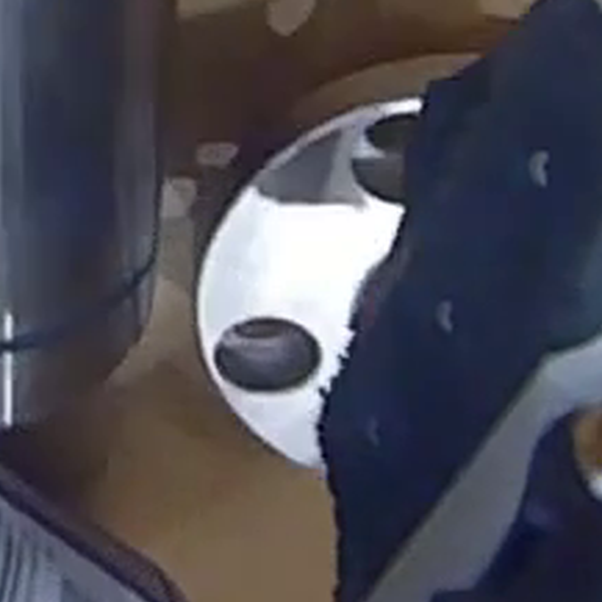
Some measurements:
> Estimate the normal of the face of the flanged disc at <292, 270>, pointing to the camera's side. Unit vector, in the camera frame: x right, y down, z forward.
[0.04, 0.53, -0.84]
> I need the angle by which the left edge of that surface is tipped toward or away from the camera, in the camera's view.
3 degrees toward
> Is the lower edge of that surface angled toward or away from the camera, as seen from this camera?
away
